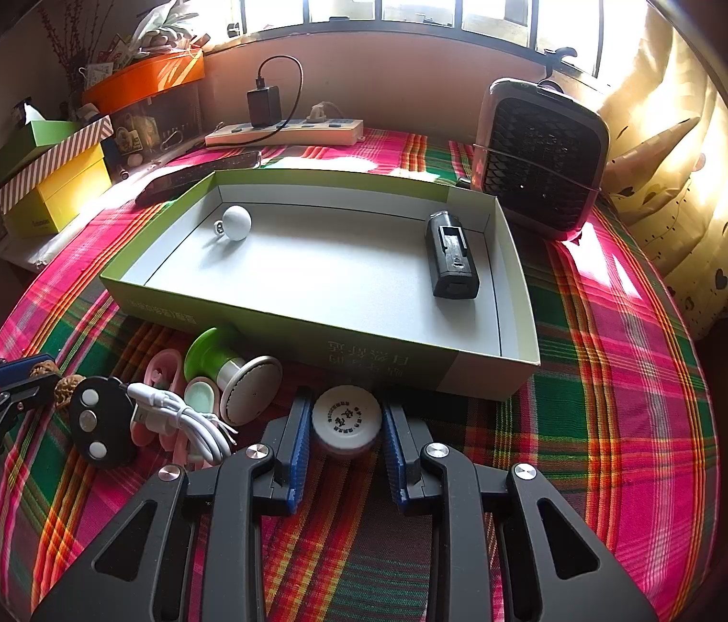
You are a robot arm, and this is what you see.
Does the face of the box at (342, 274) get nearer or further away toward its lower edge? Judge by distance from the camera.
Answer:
nearer
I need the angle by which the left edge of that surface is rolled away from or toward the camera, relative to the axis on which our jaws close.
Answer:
2° away
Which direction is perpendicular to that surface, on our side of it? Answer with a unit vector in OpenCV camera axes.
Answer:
(0.03, -0.64, -0.77)
